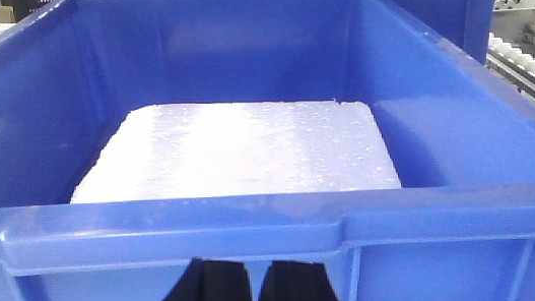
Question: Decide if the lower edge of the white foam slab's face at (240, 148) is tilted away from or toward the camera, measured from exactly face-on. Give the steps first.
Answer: Normal (right, down, forward): [-0.01, -0.90, -0.45]
Result: Toward.

